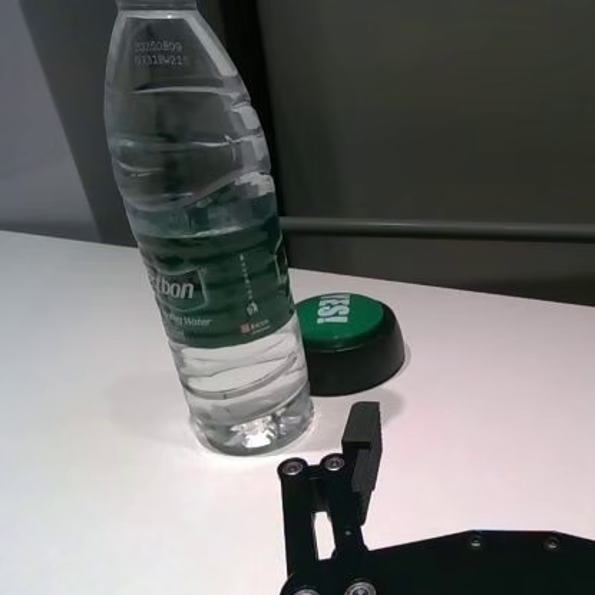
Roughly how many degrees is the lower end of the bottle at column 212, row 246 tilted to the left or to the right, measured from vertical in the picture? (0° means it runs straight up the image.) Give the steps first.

Ends: lower column 260, row 452; upper column 156, row 0
Result: 13 deg to the right

